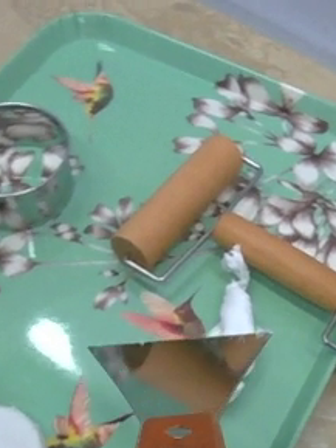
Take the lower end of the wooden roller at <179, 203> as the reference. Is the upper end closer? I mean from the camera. no
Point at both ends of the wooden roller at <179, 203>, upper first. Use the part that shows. <234, 141> and <126, 263>
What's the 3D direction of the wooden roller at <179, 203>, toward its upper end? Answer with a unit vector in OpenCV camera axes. x=0.57, y=-0.63, z=0.52
